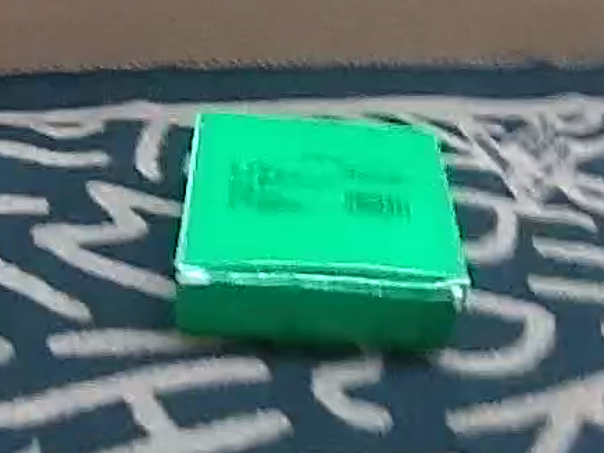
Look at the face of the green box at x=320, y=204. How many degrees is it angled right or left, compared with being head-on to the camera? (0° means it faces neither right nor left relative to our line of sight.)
Right by 7 degrees.

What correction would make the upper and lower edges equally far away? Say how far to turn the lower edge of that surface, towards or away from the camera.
Turn it away from the camera by 51 degrees.

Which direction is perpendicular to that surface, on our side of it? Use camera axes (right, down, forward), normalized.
[0.07, -0.77, -0.64]

